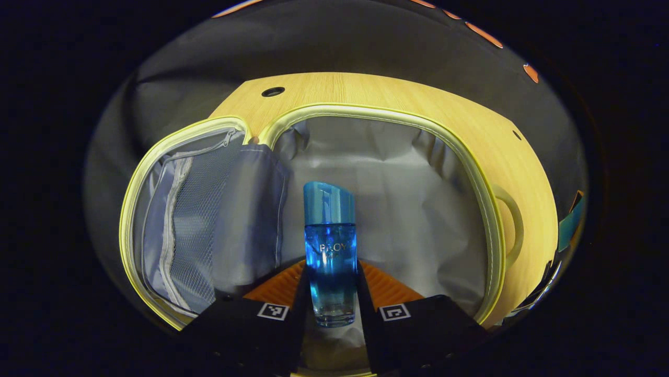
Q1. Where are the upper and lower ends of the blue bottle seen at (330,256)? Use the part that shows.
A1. (327,181) and (334,329)

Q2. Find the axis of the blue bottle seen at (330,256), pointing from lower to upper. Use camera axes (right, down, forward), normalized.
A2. [-0.04, -0.97, 0.22]

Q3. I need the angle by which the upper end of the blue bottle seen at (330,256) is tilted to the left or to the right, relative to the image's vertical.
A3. 3 degrees to the left

